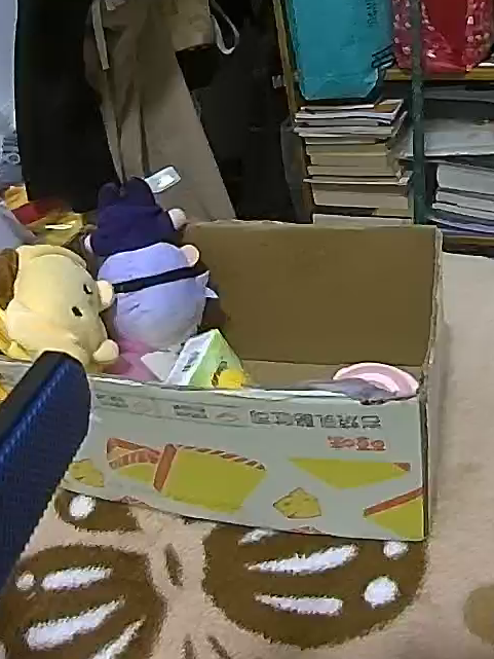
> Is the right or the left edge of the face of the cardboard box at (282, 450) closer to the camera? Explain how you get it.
Normal (right, down, forward): [-0.28, 0.64, -0.72]
Result: The right edge.
